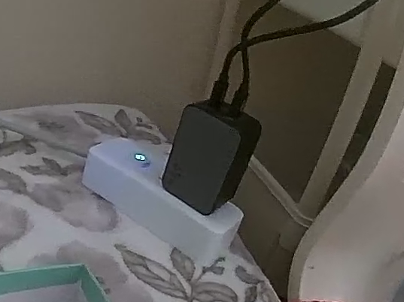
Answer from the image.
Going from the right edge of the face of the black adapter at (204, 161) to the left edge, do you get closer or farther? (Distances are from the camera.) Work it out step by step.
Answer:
Normal (right, down, forward): x=-0.41, y=0.25, z=-0.88
Result: Farther
